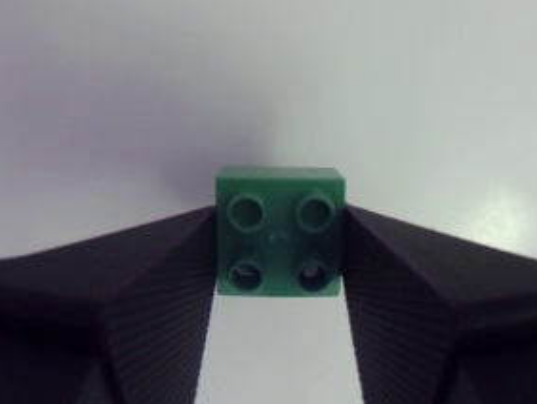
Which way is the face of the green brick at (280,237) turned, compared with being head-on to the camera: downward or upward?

Down

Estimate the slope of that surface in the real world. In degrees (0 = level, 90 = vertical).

4°

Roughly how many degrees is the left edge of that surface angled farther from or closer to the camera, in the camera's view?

Closer by 1°

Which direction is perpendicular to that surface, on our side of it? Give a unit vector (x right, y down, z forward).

(0.00, 0.24, -0.97)

